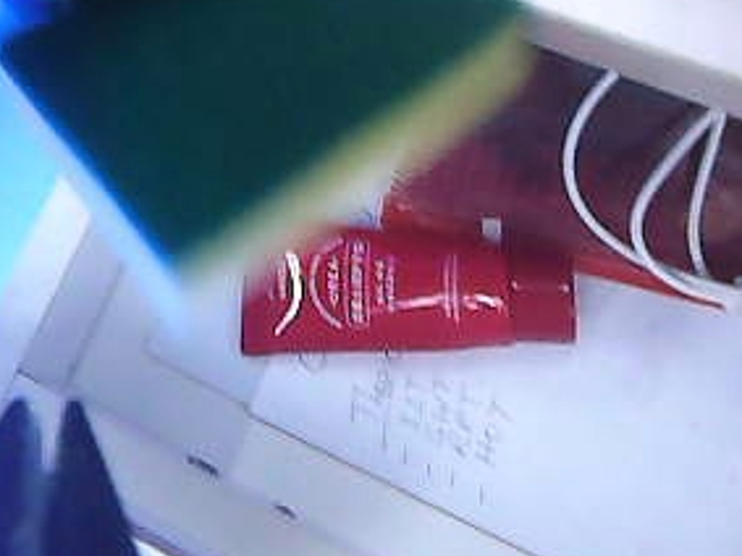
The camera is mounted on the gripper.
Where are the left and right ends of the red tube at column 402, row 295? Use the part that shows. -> column 239, row 304 and column 574, row 287
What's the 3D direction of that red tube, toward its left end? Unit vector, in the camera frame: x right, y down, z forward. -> (-0.99, 0.08, 0.14)
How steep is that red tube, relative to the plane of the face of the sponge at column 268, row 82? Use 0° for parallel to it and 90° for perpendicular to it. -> 21°
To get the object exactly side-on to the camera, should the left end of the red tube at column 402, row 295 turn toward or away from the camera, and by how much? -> Turn it toward the camera by 7°
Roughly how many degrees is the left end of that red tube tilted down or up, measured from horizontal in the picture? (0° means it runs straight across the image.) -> Down by 3°
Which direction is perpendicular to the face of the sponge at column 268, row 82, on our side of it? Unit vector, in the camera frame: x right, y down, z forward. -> (0.22, -0.33, -0.92)
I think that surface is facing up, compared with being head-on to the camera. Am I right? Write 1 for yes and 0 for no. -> 1
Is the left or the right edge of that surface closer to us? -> Left
